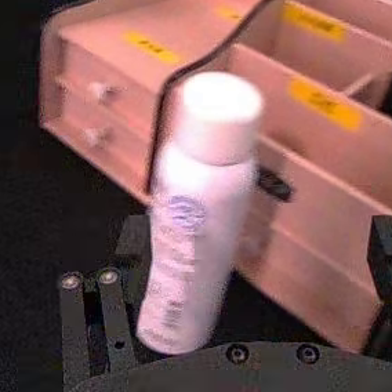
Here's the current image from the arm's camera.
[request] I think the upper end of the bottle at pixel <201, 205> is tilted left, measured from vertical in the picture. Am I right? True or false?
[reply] False.
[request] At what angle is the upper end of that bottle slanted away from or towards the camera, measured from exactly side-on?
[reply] 42 degrees towards.
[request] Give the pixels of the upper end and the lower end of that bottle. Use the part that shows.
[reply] <224, 72> and <175, 355>
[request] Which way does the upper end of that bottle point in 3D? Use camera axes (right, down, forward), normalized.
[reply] [0.12, -0.77, -0.62]
